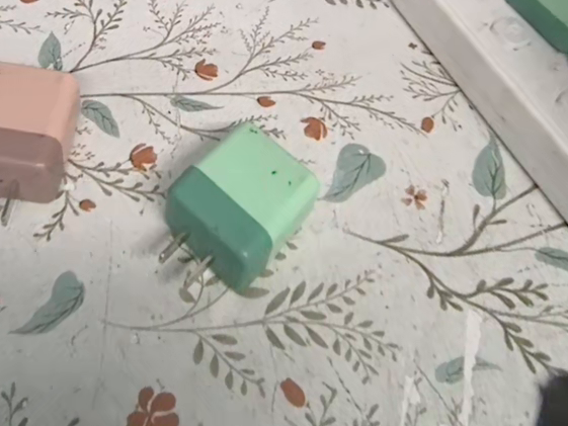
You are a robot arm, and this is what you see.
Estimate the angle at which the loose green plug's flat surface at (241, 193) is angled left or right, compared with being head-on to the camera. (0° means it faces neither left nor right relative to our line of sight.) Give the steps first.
Normal (right, down, forward): [0.17, -0.49, -0.86]
Result: Right by 8°.

